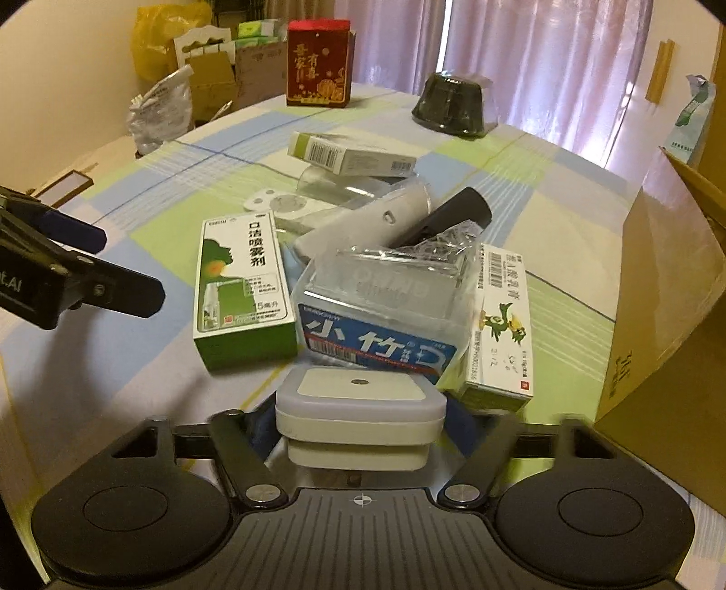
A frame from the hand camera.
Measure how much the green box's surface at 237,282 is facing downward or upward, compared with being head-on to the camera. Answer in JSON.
{"direction": "up", "degrees": 48}
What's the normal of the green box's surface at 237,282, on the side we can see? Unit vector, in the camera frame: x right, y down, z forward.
(0.08, -0.70, -0.71)
